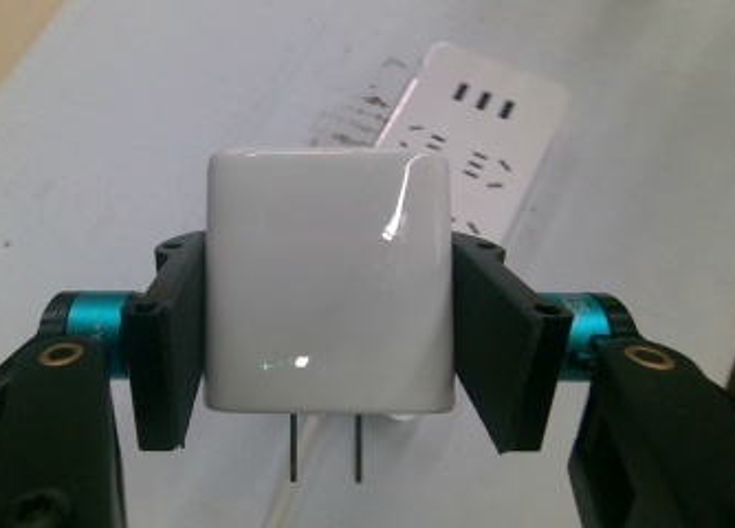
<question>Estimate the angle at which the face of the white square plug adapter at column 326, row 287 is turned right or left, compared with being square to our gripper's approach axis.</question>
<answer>2 degrees left</answer>
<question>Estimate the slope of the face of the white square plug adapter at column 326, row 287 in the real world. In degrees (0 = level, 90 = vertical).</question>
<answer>15 degrees</answer>
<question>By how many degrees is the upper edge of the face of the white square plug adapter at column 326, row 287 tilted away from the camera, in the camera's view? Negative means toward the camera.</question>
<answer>1</answer>
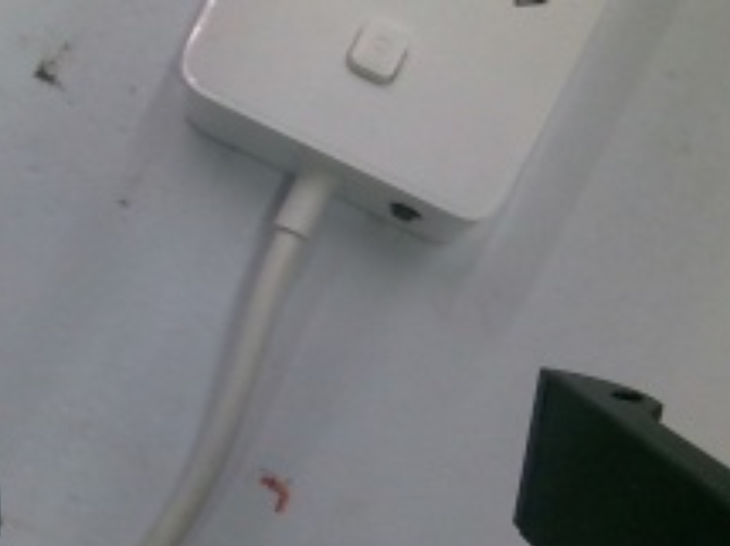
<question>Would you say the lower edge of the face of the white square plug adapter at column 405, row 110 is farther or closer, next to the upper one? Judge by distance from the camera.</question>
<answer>Closer</answer>
